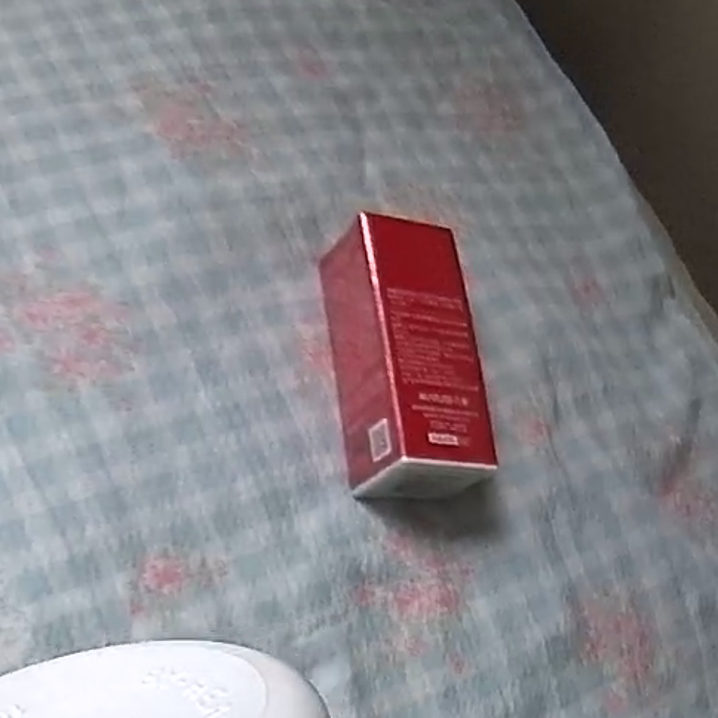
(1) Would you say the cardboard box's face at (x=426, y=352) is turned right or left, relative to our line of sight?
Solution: Right.
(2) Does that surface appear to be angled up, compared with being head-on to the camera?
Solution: Yep.
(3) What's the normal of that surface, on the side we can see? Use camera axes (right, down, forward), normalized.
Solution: x=0.45, y=-0.42, z=-0.79
